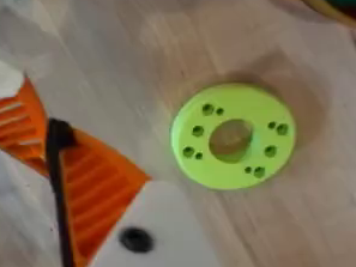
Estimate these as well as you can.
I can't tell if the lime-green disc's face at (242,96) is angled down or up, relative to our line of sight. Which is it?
Down
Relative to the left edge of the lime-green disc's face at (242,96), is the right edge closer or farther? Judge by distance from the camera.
Farther
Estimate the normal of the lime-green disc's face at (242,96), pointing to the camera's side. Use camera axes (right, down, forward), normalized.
[0.23, 0.29, -0.93]
